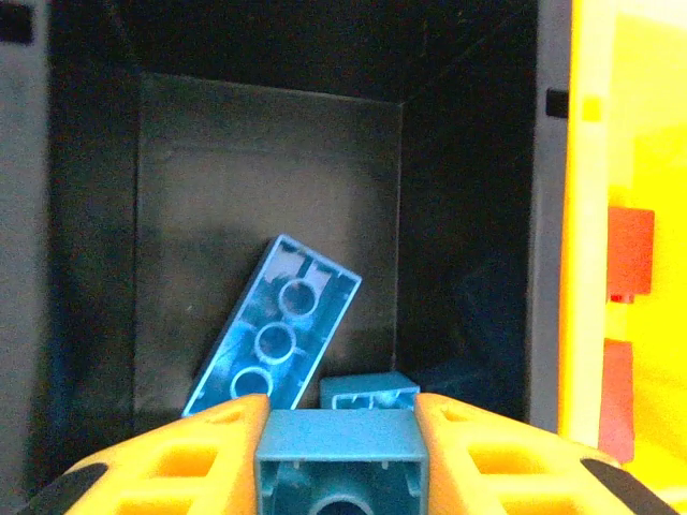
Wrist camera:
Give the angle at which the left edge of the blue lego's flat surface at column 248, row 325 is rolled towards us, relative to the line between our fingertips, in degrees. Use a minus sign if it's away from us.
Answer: 15
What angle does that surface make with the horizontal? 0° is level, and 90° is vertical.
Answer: 4°
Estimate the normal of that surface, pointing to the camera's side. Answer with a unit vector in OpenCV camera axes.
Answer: x=0.27, y=-0.06, z=-0.96
